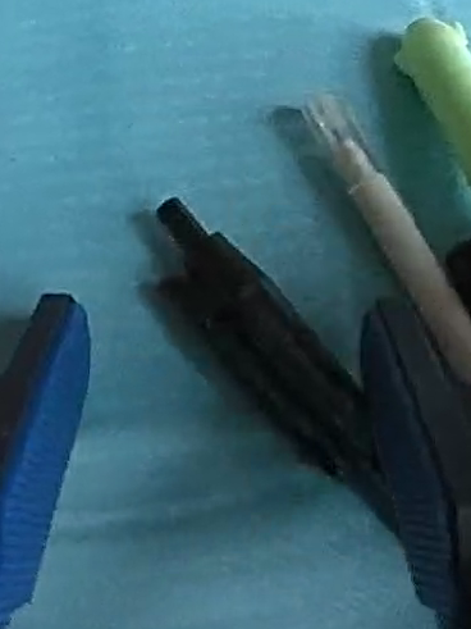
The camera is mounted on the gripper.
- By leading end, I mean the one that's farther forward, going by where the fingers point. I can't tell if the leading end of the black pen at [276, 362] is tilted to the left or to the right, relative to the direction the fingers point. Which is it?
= to the left
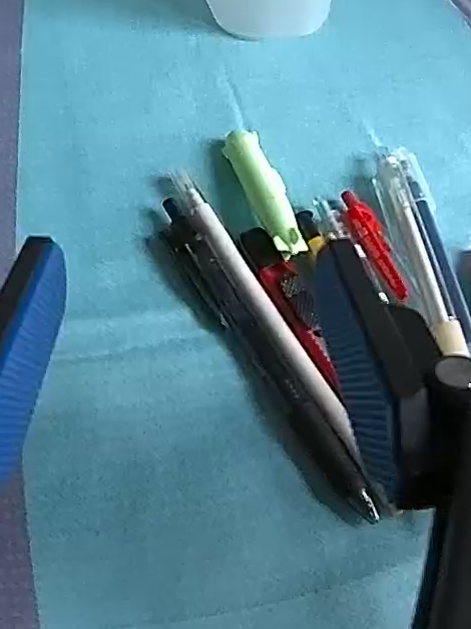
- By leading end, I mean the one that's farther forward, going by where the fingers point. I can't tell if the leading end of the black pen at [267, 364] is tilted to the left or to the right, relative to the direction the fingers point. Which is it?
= to the left
